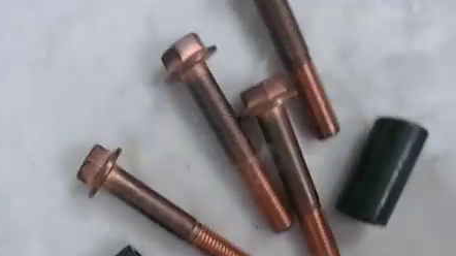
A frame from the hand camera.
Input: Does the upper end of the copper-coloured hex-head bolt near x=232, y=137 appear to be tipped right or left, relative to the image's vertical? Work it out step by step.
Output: Ends: upper x=176, y=41; lower x=286, y=229
Result: Left
